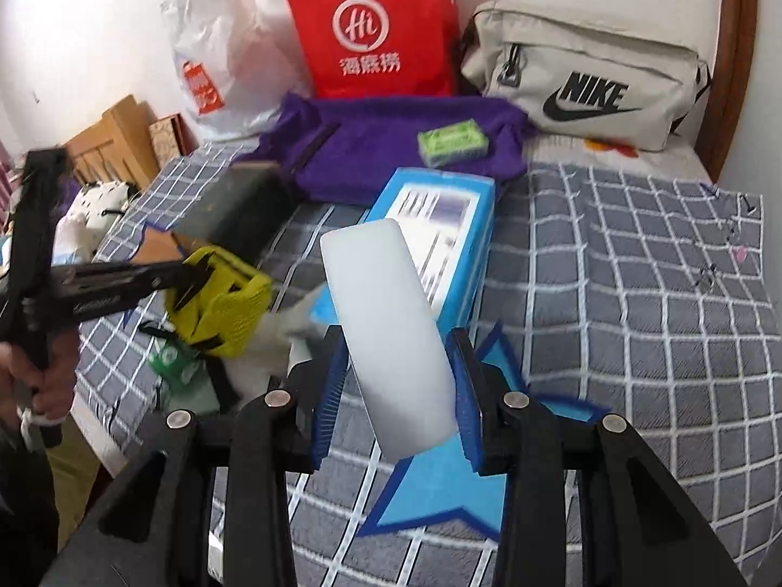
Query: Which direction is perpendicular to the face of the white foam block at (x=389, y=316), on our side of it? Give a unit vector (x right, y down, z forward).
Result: x=-0.03, y=-0.37, z=-0.93
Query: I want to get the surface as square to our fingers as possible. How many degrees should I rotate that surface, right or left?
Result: Turn it right by 1°.
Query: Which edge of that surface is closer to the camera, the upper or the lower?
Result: The lower edge.
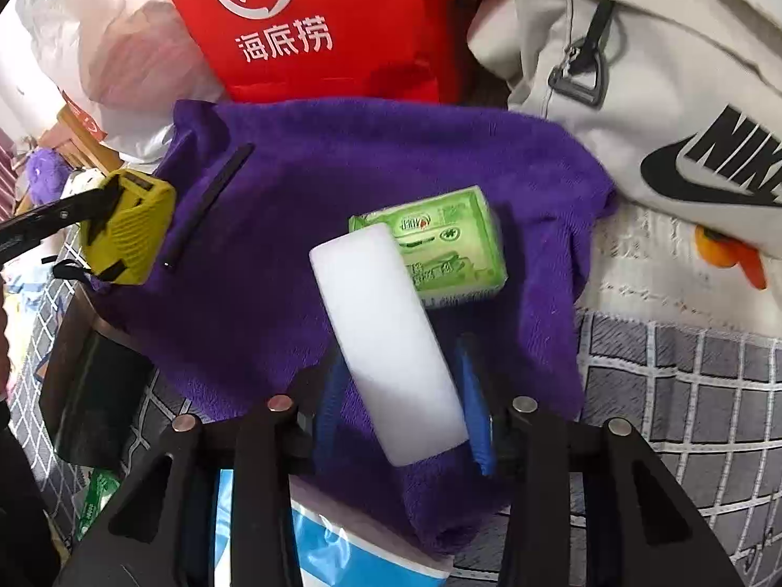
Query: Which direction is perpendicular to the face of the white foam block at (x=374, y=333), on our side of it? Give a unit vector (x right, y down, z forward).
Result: x=-0.05, y=-0.26, z=-0.97
